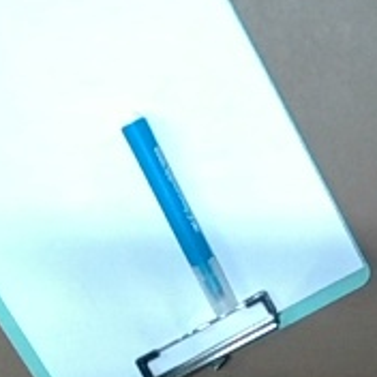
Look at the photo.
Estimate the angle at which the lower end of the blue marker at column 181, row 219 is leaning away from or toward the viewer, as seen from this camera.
away from the viewer by 10 deg

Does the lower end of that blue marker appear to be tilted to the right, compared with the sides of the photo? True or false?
true

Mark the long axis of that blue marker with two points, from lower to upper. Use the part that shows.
column 228, row 313 and column 131, row 122

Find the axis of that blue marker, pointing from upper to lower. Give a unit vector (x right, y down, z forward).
[0.45, 0.88, 0.14]

